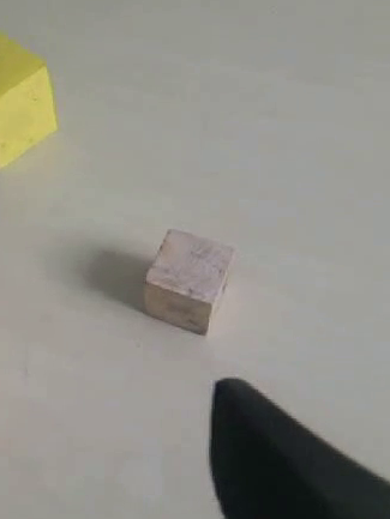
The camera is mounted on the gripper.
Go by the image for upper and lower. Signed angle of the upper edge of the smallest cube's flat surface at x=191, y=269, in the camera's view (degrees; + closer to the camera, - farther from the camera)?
-32

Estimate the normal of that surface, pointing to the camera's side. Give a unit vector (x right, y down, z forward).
x=0.05, y=-0.54, z=-0.84

